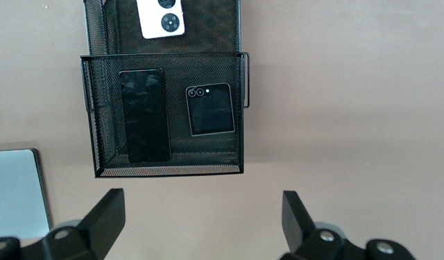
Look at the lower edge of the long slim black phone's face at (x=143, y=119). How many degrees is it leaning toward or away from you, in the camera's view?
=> Away by 17 degrees.
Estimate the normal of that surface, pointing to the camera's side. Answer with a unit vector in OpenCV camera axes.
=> x=0.02, y=0.33, z=-0.94
